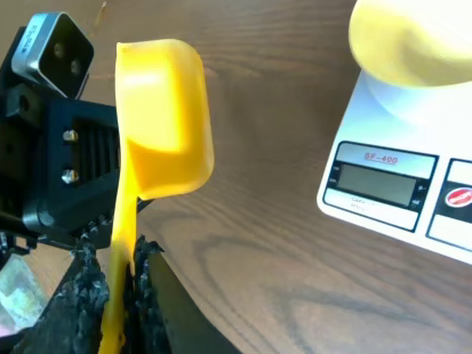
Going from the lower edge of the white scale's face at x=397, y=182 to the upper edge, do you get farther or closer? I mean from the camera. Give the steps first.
Normal (right, down, forward): (-0.66, -0.16, -0.74)
Result: Farther
